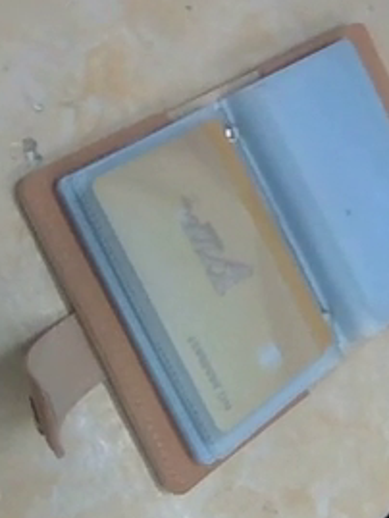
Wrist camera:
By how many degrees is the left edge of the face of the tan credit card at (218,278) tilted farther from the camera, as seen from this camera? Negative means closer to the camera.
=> -31
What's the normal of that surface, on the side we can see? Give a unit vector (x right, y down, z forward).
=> (0.49, -0.14, -0.86)
